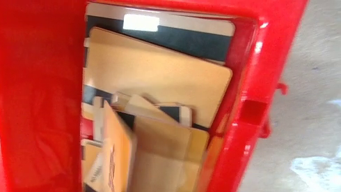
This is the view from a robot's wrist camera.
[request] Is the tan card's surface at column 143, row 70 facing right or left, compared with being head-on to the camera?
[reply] Left
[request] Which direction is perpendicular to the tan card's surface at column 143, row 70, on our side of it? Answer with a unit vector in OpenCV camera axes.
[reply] x=-0.29, y=0.17, z=-0.94
